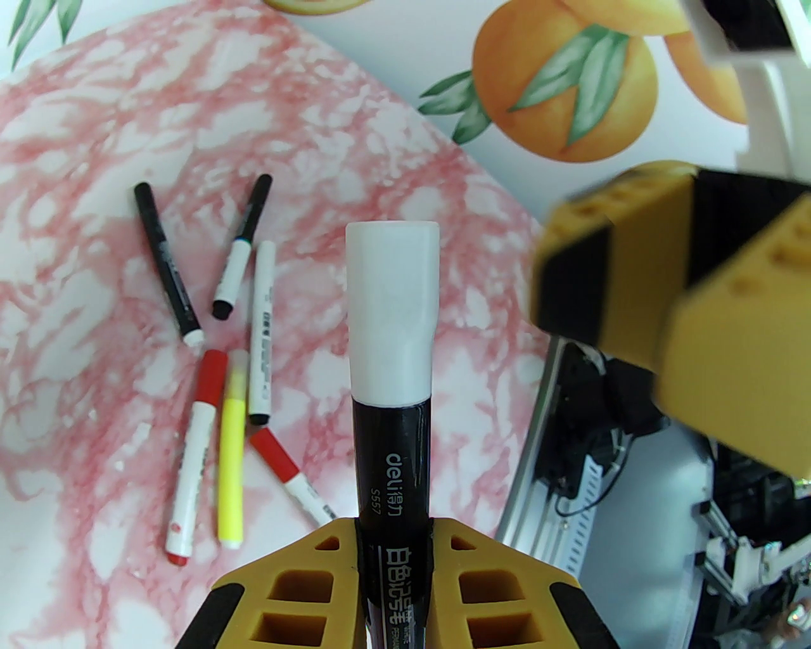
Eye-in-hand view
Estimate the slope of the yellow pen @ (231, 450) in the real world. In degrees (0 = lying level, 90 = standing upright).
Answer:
1°
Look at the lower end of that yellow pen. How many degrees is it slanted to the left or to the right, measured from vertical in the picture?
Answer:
3° left
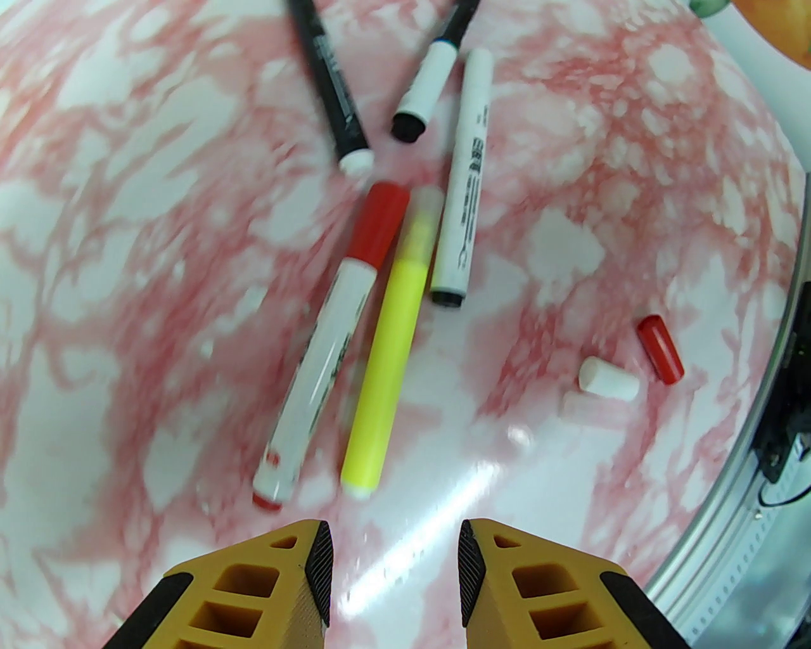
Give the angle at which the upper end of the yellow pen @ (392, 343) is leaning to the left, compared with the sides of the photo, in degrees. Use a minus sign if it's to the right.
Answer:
-14
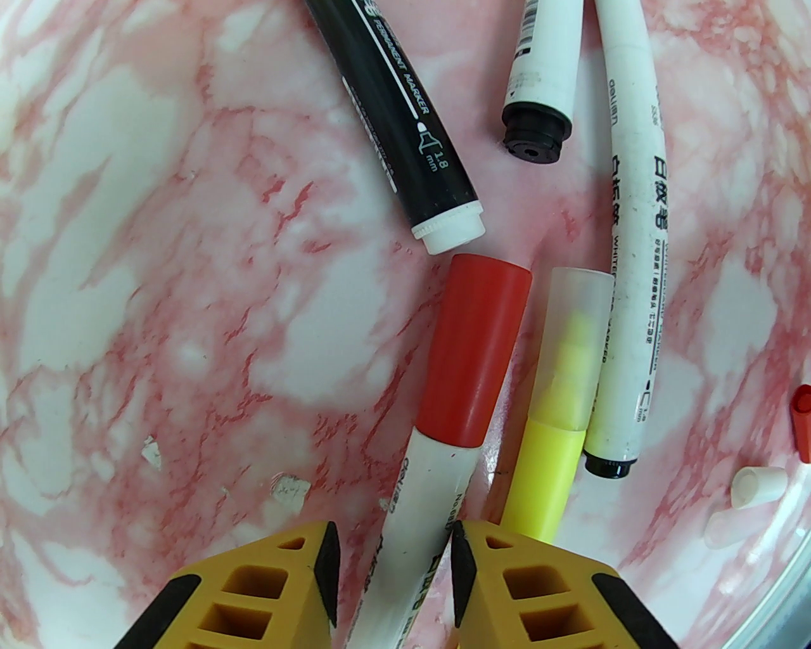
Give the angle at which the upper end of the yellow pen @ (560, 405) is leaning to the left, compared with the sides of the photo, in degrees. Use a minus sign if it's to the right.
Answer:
-12
